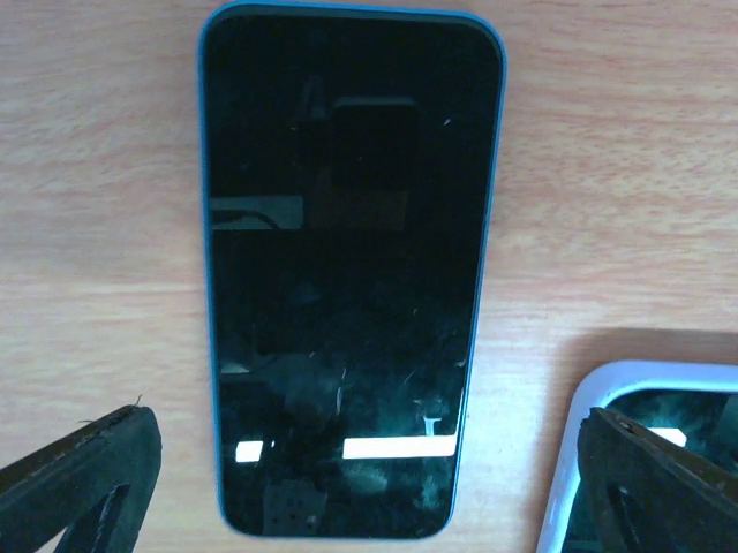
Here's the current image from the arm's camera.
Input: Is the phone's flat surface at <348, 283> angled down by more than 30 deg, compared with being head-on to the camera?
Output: No
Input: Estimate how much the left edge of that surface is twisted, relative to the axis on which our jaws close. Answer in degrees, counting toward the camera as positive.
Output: 2
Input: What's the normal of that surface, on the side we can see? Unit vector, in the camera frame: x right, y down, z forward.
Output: (0.03, 0.27, -0.96)
